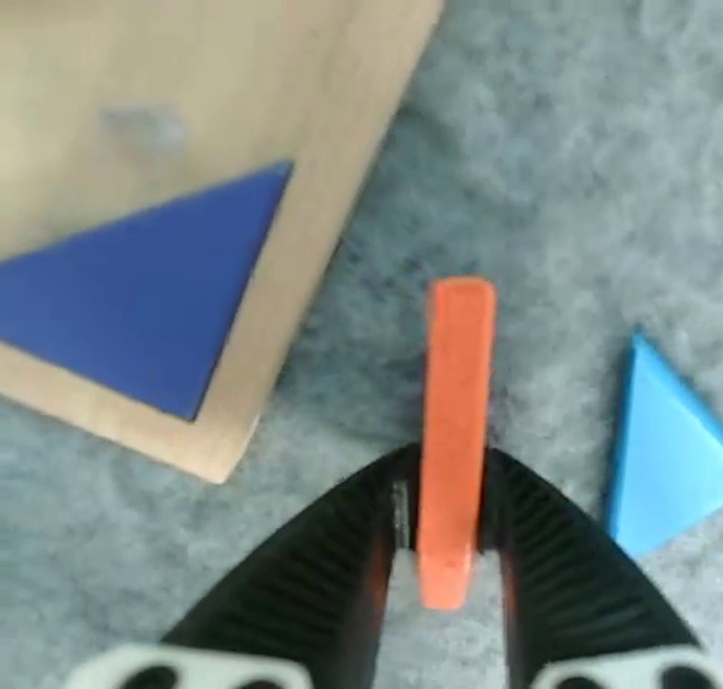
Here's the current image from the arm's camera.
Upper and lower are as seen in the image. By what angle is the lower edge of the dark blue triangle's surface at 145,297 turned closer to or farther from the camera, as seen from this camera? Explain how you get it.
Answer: Normal (right, down, forward): (-0.17, 0.33, -0.93)
Result: Farther by 18 deg
